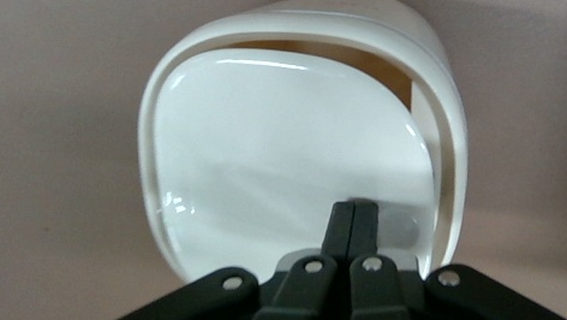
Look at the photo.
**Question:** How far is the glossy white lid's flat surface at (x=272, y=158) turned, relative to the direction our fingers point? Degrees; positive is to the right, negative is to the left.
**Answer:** -4

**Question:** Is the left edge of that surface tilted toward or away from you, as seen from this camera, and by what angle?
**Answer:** Away by 20°.

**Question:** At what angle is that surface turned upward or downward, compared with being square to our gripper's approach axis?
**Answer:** Down by 7°.

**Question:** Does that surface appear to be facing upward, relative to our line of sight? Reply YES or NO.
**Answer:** NO

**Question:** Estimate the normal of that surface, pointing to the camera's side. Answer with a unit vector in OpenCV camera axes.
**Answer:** x=-0.28, y=0.45, z=-0.85

